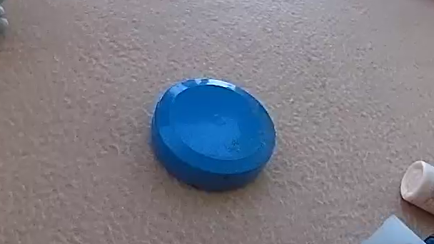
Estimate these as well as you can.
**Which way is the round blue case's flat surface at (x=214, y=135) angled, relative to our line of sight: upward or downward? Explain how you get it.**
Normal (right, down, forward): x=0.27, y=-0.61, z=-0.74
Result: Up.

